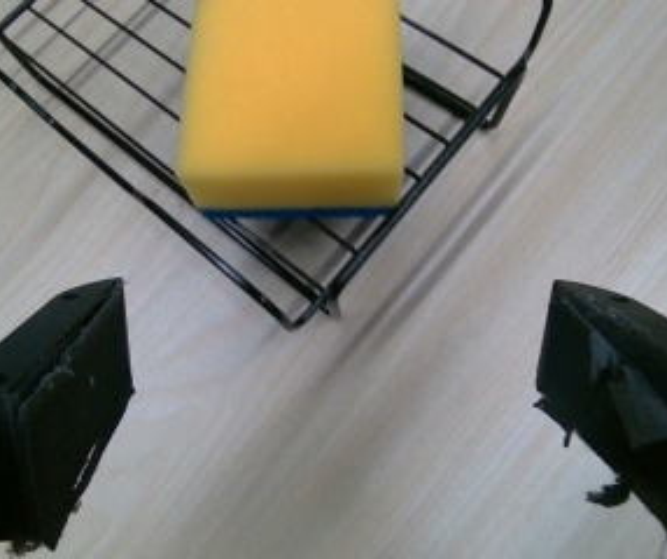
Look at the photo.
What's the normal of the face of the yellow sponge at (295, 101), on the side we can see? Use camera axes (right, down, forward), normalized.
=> x=-0.01, y=-0.27, z=-0.96
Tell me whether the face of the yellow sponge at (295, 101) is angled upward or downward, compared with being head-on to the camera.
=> upward
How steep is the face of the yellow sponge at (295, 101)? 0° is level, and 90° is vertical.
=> 2°
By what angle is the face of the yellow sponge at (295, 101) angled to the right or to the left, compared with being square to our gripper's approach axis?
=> to the left by 7°
